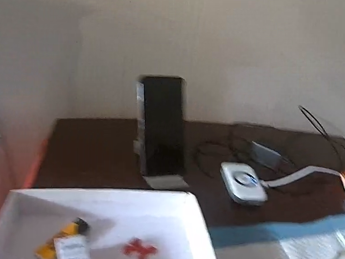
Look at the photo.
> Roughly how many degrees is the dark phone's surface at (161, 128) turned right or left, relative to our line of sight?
17 deg right.
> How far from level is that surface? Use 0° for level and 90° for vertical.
63 deg.
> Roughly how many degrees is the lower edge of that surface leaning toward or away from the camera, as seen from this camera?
1 deg toward the camera.
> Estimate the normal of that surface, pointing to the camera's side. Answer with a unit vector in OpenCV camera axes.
x=0.33, y=-0.01, z=-0.95
